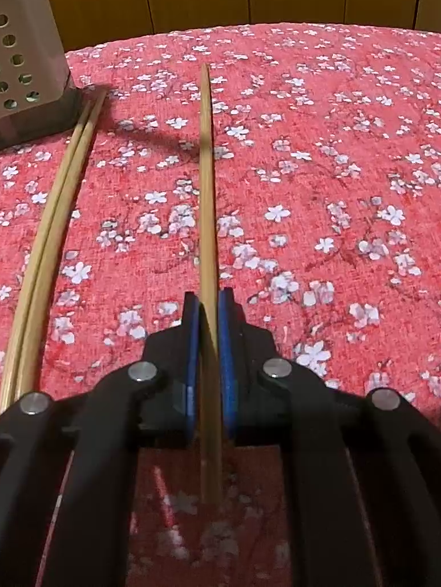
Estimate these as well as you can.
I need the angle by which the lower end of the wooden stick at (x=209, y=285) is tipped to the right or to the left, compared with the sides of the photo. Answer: 1 degree to the right
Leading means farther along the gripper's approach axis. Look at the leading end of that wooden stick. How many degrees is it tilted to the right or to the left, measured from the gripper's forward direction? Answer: 1 degree to the left
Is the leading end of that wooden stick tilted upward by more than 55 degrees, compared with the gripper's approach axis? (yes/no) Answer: No
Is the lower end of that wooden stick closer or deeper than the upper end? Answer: Closer
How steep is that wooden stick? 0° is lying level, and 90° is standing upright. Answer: 0 degrees
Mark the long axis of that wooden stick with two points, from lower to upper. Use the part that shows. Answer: (x=213, y=504) and (x=205, y=64)
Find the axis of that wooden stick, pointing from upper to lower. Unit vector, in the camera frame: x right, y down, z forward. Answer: x=0.03, y=0.89, z=-0.46
